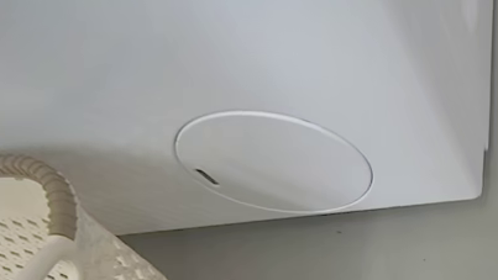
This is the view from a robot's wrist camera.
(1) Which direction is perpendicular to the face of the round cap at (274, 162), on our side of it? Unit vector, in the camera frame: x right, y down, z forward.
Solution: [-0.20, 0.82, -0.54]
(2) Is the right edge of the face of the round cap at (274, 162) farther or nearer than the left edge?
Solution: Nearer
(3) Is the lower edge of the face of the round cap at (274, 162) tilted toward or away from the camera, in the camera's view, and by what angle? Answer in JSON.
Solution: {"direction": "away", "degrees": 58}
